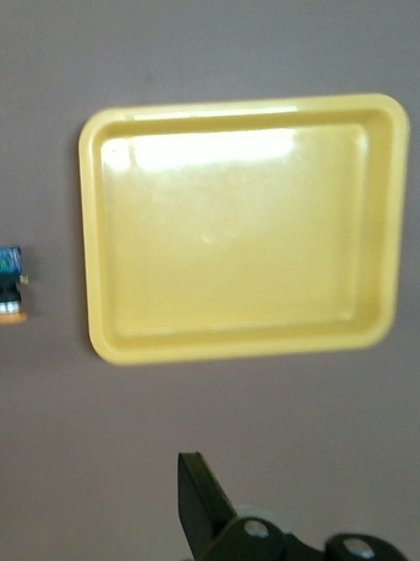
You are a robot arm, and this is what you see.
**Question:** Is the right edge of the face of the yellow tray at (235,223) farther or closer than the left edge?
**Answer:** Farther

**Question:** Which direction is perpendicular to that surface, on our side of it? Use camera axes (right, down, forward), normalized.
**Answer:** x=0.30, y=0.18, z=-0.94

